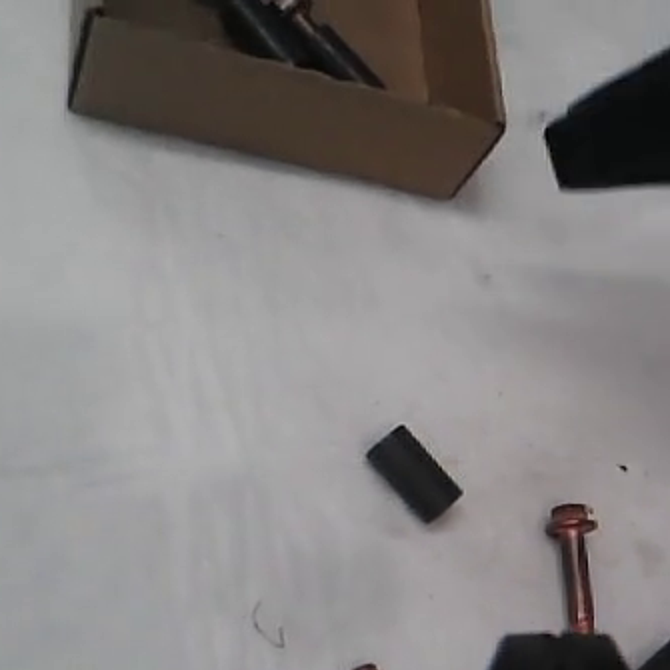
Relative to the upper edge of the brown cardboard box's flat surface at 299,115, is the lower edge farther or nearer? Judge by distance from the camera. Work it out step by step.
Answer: Normal (right, down, forward): [0.05, 0.88, -0.47]
Result: farther
